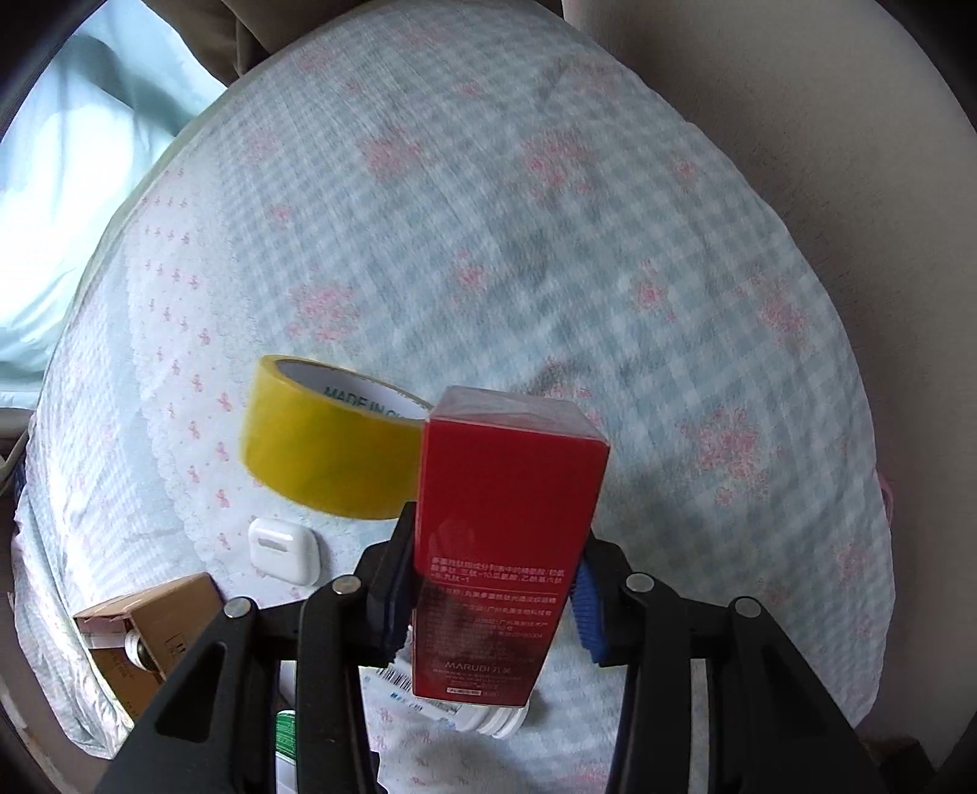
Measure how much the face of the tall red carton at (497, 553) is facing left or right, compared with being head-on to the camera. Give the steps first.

Normal (right, down, forward): (-0.02, 0.17, -0.99)
Result: 0°

